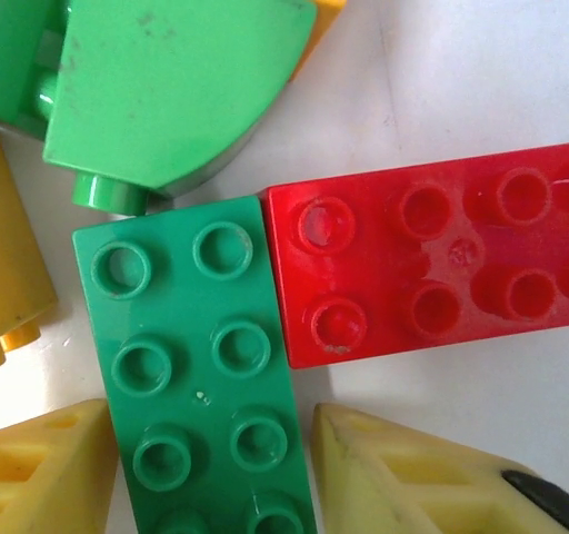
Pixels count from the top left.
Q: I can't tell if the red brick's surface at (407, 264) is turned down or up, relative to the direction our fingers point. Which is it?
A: up
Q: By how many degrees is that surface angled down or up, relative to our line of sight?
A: down by 6°
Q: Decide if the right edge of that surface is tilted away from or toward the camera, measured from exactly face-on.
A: away
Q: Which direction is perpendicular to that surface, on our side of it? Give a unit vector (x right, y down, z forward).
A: x=0.20, y=0.10, z=-0.98
